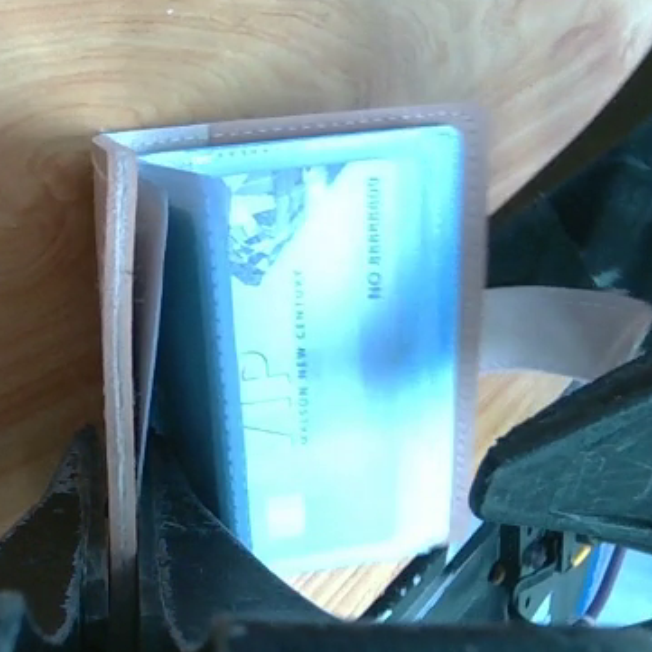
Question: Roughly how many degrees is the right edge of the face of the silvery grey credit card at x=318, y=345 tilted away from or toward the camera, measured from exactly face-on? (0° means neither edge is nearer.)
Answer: away from the camera by 24°

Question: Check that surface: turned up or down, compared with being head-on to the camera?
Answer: down

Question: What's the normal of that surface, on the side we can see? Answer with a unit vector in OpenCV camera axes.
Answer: (0.40, 0.22, -0.89)

